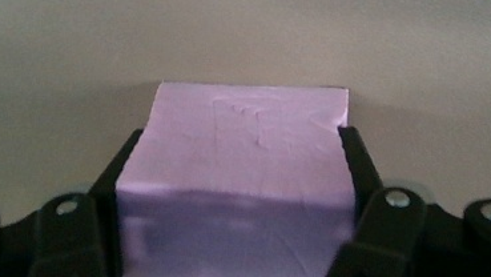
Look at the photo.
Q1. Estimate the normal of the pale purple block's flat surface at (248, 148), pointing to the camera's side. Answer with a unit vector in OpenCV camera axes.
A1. x=0.01, y=-0.86, z=-0.51

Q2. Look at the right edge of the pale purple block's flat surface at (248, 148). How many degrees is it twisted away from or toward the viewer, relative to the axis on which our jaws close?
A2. 3 deg away

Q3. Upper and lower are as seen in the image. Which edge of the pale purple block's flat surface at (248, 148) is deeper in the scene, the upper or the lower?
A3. Upper

